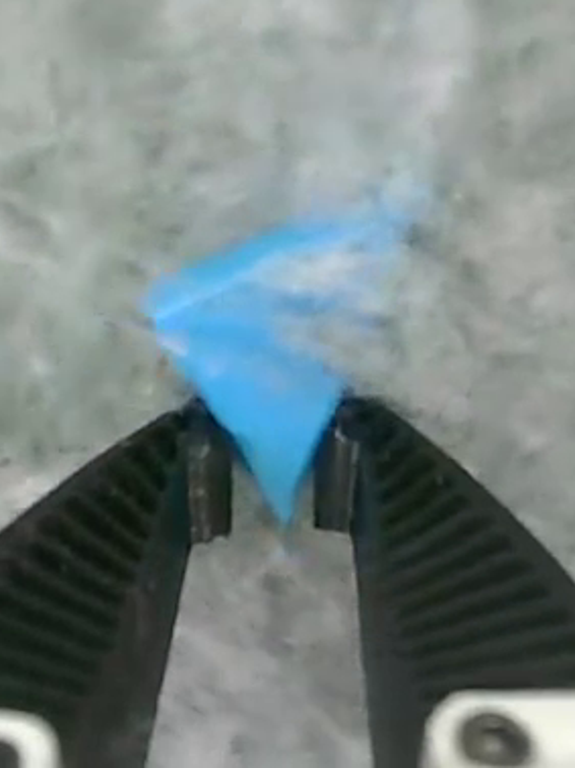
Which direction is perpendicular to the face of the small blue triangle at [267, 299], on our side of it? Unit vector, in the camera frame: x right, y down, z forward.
[-0.01, 0.51, -0.86]
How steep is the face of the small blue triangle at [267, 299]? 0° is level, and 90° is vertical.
1°
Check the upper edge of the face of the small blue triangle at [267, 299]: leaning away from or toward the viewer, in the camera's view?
Toward the viewer
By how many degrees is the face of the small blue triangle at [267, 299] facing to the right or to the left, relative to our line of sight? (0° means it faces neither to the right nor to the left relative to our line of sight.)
2° to the left
